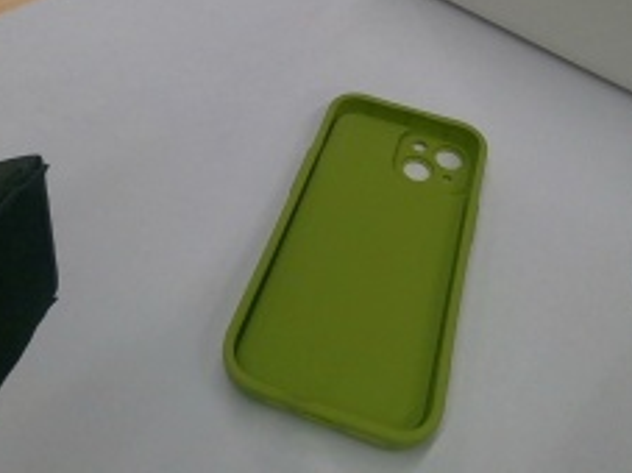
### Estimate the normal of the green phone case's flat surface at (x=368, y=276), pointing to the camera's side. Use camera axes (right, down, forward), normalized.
x=0.11, y=-0.56, z=-0.82

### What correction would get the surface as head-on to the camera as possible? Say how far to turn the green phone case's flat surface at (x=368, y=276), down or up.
Turn it 31° down

